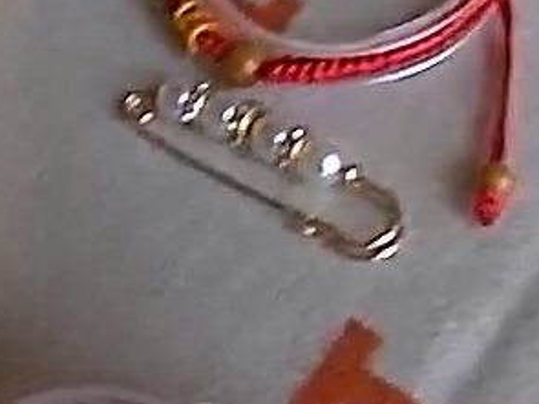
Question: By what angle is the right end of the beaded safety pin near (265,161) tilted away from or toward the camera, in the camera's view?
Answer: 27 degrees toward the camera

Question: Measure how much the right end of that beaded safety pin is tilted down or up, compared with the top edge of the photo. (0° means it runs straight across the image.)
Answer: 30 degrees down

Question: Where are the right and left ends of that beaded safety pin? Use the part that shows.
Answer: (401,241) and (128,83)

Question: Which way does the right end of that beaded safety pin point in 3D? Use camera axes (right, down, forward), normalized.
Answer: (0.77, 0.46, -0.43)

